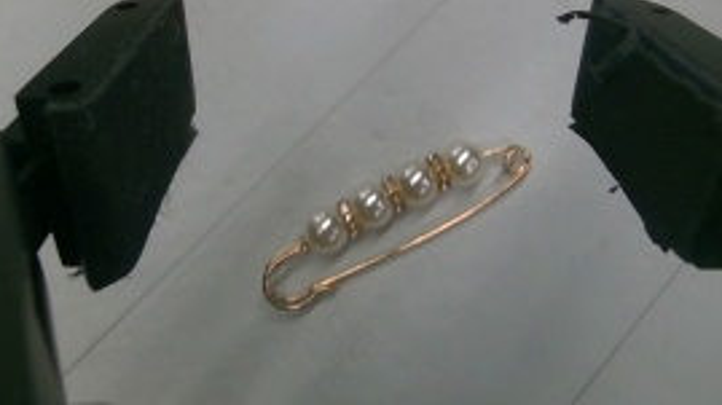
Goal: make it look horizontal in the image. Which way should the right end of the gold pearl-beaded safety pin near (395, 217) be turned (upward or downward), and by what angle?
Turn it 27 degrees down

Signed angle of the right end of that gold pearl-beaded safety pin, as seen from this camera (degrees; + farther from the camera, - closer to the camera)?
6

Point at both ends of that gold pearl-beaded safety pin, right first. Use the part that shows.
(527, 150) and (260, 285)

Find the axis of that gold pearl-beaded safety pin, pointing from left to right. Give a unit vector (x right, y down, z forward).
x=0.90, y=-0.44, z=0.05

